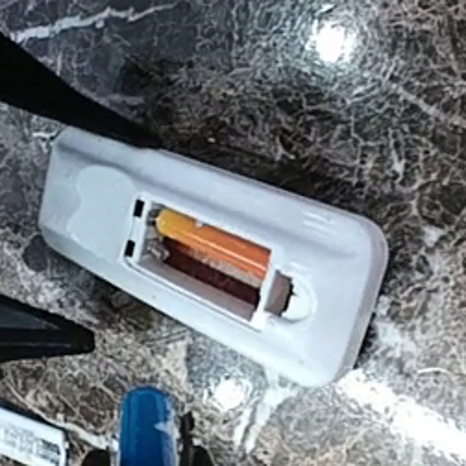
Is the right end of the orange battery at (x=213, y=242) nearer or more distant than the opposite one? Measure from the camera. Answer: Nearer.
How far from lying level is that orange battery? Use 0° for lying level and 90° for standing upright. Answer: 1 deg.
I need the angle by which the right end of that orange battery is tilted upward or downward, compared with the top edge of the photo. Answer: Down by 23 deg.
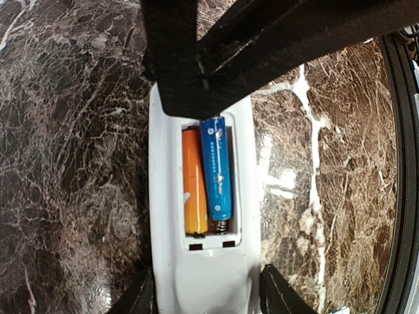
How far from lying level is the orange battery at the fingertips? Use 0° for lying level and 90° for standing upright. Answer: 2 deg.
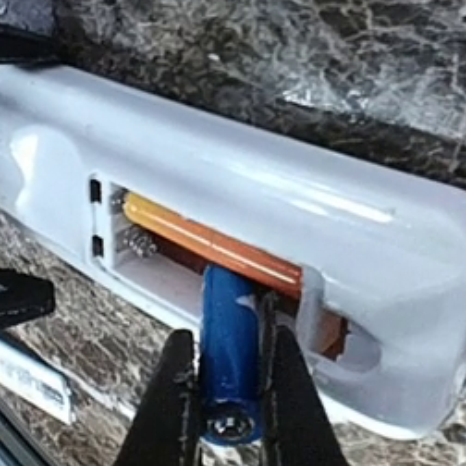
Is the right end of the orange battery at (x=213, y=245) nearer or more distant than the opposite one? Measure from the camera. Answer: Nearer.
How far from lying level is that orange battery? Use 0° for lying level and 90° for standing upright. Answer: 1 deg.
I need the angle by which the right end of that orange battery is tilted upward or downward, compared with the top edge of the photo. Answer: Down by 25 deg.
